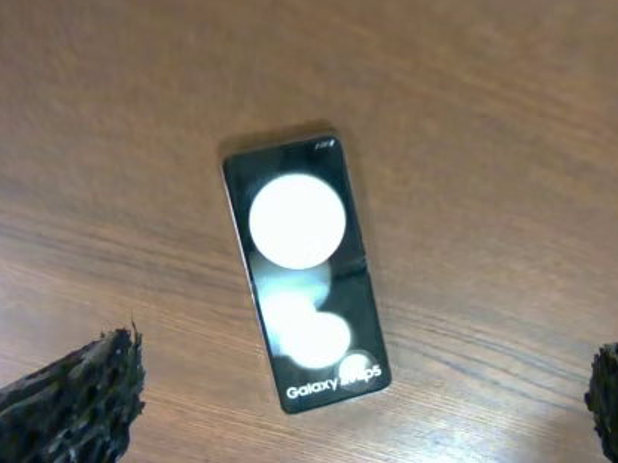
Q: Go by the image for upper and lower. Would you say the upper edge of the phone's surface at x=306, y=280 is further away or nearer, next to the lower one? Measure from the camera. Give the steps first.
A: Normal (right, down, forward): x=0.01, y=0.10, z=-1.00
Result: nearer
